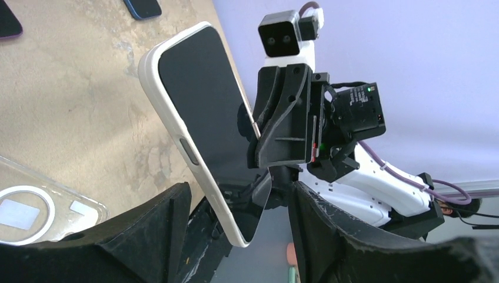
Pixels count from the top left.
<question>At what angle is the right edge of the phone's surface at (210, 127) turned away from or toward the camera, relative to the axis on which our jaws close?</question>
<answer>64° away</answer>
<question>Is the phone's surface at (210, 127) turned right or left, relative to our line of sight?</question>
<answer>right</answer>
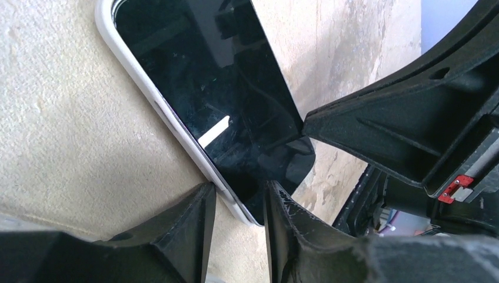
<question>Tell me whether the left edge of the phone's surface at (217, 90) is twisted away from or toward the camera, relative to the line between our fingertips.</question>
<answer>toward</answer>
